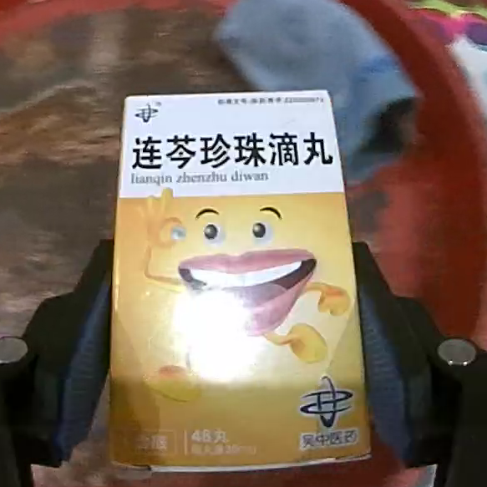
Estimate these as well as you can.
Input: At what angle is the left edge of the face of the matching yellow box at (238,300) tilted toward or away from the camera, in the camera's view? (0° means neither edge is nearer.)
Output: toward the camera by 1 degree
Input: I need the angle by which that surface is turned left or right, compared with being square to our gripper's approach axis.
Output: left by 1 degree
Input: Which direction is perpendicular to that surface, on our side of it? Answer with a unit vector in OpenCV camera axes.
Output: [0.03, -0.23, -0.97]
